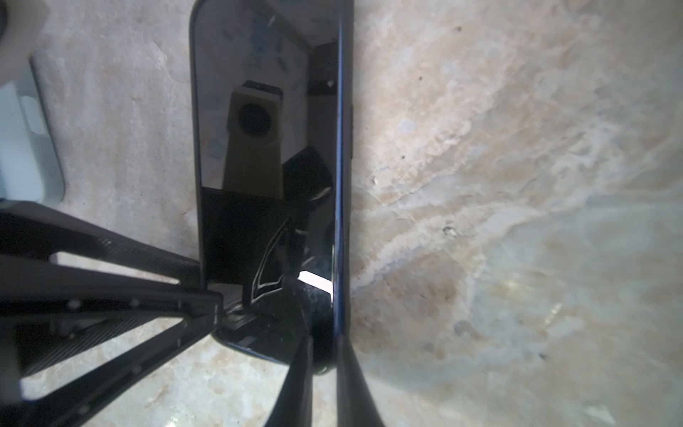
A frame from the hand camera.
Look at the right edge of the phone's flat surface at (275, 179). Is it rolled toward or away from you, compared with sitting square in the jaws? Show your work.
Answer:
Normal (right, down, forward): x=-0.21, y=0.10, z=-0.97
Line between the fingertips: x=1.00, y=0.00, z=0.08
Result: toward
